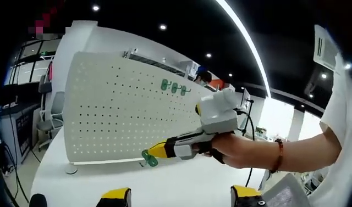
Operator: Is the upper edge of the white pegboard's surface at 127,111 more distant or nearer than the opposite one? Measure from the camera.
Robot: nearer
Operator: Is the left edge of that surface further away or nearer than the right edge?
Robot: nearer
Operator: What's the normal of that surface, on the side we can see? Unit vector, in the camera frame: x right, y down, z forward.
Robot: (0.61, 0.15, -0.78)
